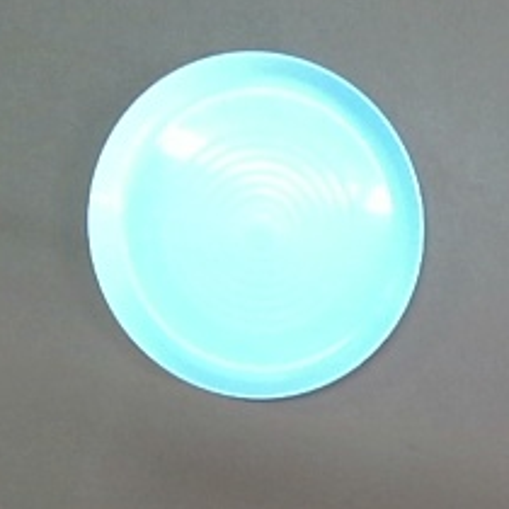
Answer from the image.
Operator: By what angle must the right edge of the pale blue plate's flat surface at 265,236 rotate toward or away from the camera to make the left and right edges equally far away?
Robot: Turn it 6 degrees away from the camera
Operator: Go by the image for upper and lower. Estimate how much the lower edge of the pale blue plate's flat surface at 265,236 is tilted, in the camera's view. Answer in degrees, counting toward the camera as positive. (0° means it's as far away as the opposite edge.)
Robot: 2
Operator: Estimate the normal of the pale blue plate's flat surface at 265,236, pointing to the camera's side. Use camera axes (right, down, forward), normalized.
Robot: [-0.12, -0.01, -0.99]
